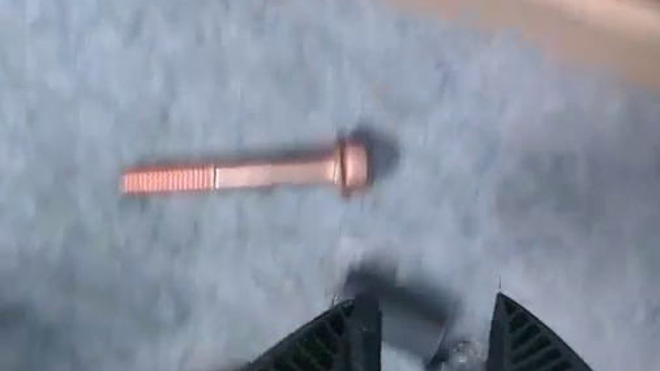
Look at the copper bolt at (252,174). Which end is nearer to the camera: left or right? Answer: The right end.
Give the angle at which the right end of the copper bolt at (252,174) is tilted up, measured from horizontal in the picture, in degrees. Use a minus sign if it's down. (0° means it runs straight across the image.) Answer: 4
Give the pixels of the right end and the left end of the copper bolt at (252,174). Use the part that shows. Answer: (370,165) and (120,183)
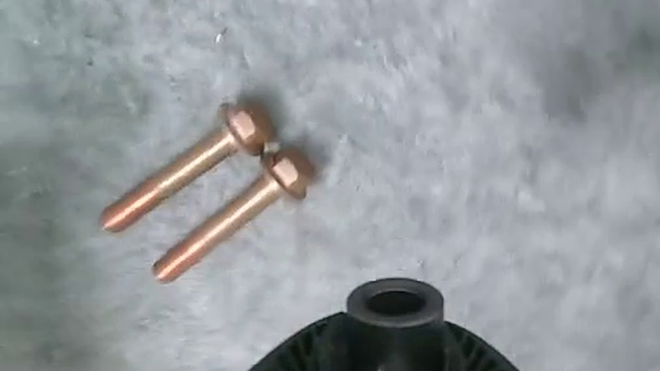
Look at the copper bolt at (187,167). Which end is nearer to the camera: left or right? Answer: The right end.
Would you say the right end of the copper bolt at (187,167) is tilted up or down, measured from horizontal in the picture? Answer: Up.
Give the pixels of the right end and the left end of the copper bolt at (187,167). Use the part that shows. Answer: (266,110) and (103,227)
